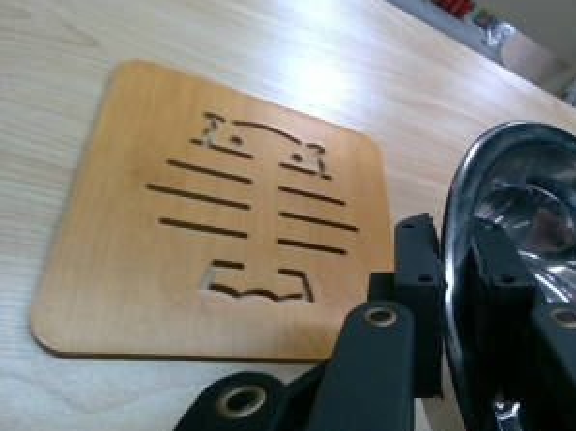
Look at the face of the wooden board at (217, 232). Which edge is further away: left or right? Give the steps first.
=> Normal (right, down, forward): [0.32, -0.53, -0.78]
Result: The right edge.
